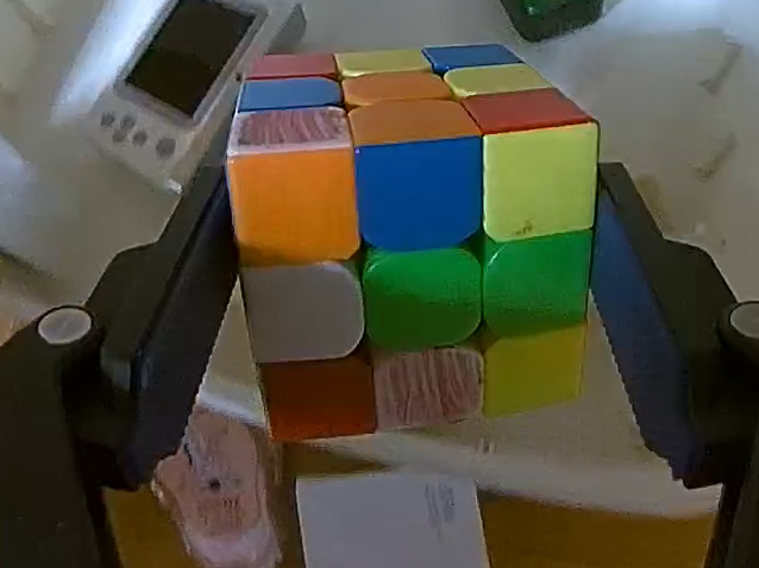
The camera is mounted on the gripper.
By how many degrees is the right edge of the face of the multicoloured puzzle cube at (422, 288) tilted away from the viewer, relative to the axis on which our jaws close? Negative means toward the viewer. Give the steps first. Normal (right, down, forward): (0.09, 0.48, -0.87)
Line between the fingertips: (1.00, 0.01, -0.04)
Result: 8
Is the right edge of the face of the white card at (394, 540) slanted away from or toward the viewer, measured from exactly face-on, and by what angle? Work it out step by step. Normal (right, down, forward): (-0.14, -0.19, -0.97)
Result: 7 degrees toward
